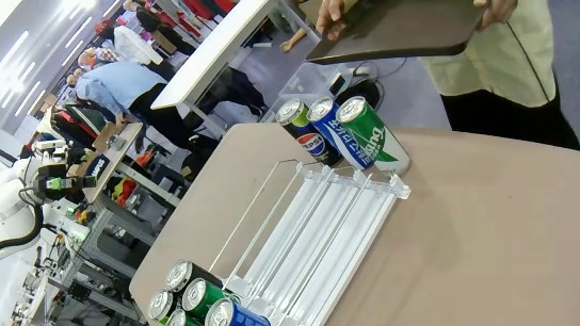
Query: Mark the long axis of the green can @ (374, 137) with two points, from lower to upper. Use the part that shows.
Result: (403, 172) and (344, 103)
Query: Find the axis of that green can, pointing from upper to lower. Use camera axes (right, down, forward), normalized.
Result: [0.68, 0.65, 0.34]
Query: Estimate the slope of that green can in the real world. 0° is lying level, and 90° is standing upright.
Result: 79°
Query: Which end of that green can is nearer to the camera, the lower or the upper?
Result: upper
